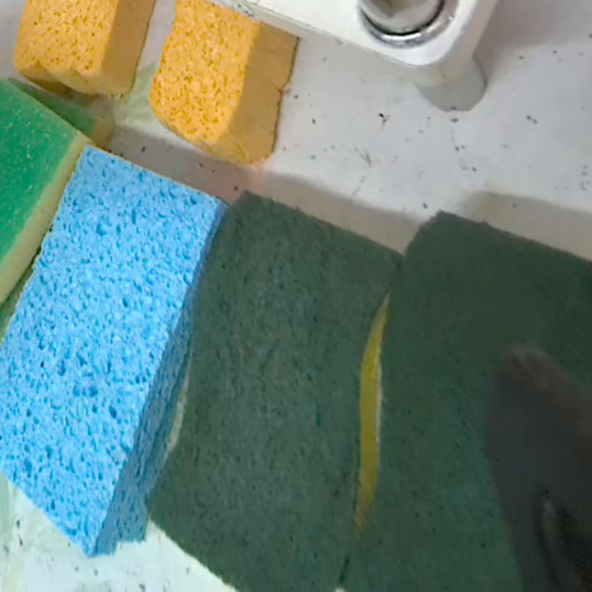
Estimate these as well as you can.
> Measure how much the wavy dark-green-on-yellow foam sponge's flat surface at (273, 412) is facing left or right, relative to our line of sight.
Left by 22 degrees
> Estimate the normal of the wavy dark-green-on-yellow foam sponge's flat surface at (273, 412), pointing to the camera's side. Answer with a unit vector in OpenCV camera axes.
(-0.34, -0.15, -0.93)
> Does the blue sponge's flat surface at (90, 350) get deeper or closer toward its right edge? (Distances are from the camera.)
Closer
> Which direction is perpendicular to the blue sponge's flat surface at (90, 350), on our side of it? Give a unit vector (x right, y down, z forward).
(-0.37, -0.17, -0.91)
